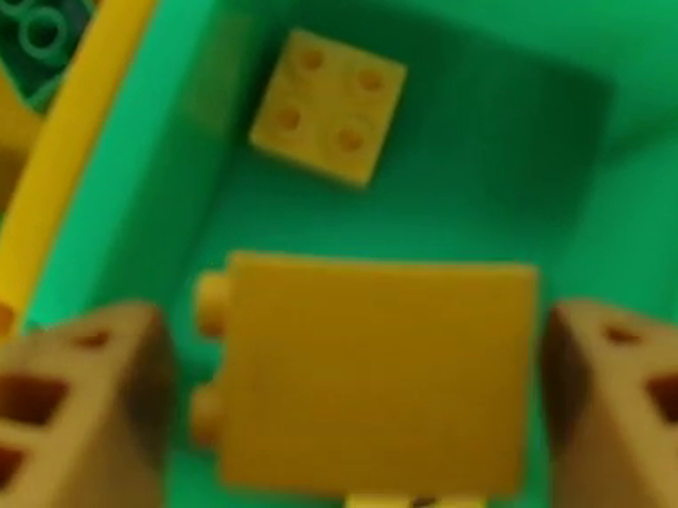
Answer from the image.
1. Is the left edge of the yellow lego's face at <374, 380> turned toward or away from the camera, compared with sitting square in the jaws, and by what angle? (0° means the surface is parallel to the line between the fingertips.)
Away from the camera by 1 deg
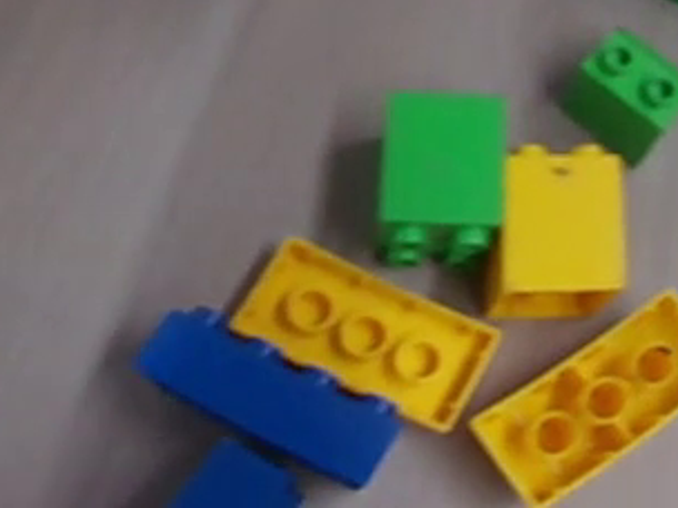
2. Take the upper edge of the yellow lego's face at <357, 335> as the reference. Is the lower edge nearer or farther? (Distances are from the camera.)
Nearer
